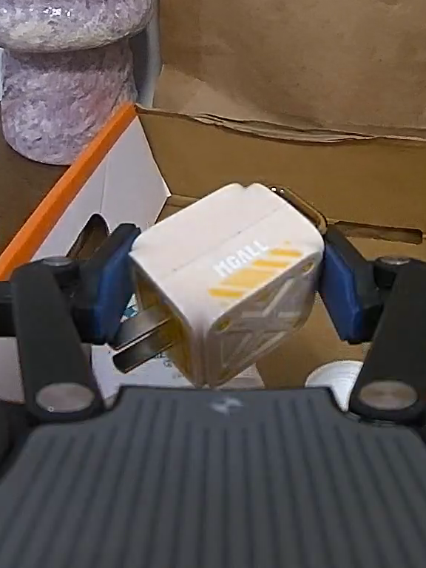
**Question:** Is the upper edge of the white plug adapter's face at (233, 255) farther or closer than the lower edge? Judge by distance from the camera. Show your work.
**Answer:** Normal (right, down, forward): (-0.05, -0.62, -0.78)
Result: farther

